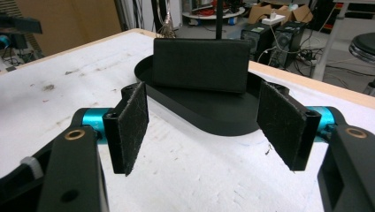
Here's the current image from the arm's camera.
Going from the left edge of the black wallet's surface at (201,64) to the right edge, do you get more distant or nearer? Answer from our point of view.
Nearer.
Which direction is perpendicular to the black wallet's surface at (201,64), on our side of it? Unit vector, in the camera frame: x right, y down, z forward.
(-0.28, 0.14, -0.95)
